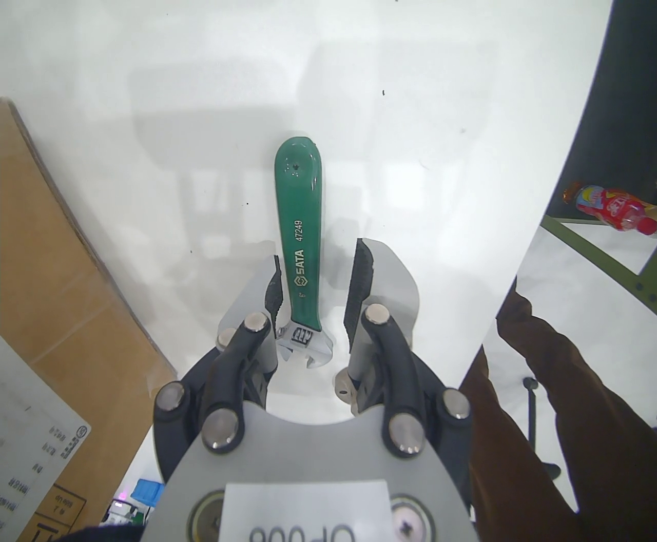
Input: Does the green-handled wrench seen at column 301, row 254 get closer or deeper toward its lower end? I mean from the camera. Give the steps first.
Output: Ends: lower column 305, row 368; upper column 296, row 137
Axis, upper to lower (right, down, forward): (-0.03, 0.82, 0.57)
Result: deeper
